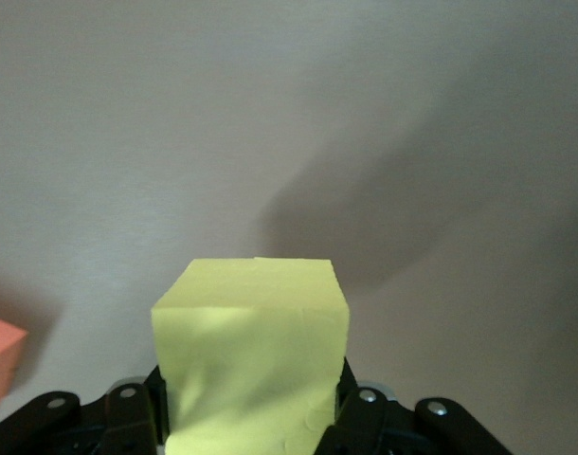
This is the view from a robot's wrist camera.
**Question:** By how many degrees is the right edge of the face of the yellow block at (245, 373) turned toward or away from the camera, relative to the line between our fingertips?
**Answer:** 0 deg

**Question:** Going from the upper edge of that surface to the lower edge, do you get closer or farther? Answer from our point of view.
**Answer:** farther

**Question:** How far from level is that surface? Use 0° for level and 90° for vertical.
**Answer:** 4 deg

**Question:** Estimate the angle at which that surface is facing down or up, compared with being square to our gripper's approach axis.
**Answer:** down by 5 deg

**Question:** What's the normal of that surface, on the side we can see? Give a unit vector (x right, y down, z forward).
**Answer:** (0.02, 0.16, -0.99)

